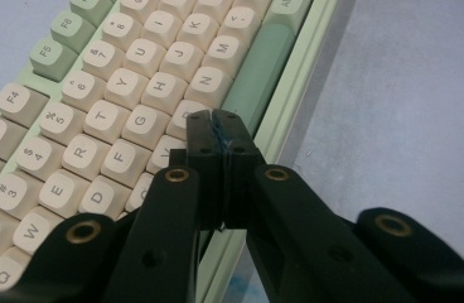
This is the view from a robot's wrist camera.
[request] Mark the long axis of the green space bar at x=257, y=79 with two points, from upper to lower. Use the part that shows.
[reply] x=281, y=24 and x=236, y=128
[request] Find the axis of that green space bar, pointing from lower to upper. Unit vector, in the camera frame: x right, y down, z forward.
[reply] [0.38, -0.88, 0.29]
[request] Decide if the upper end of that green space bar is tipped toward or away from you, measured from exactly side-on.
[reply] away
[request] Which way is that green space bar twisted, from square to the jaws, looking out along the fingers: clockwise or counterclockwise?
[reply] CW
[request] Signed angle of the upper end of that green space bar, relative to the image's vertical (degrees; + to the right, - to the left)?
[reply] 24
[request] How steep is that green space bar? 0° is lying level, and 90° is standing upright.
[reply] 1 degree
